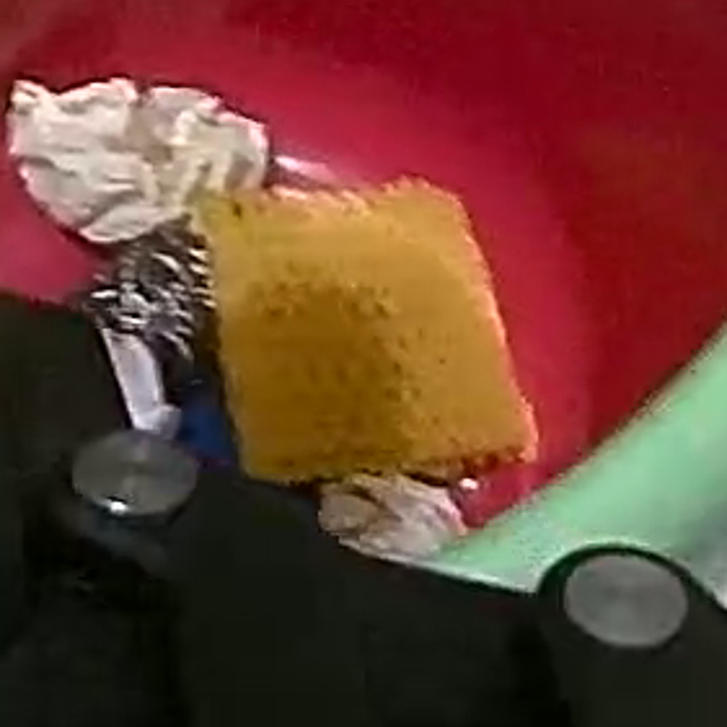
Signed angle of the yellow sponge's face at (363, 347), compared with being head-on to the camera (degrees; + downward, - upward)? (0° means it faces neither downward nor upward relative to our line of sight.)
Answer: -28
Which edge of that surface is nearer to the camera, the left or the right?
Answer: left
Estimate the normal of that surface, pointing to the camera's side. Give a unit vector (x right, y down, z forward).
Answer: x=0.42, y=-0.42, z=-0.81
